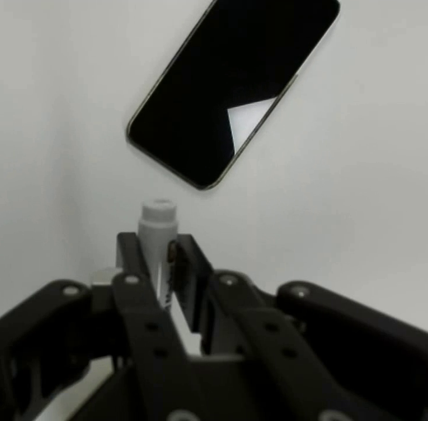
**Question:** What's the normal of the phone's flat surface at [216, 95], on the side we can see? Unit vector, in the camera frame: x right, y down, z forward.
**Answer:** x=0.12, y=0.00, z=-0.99

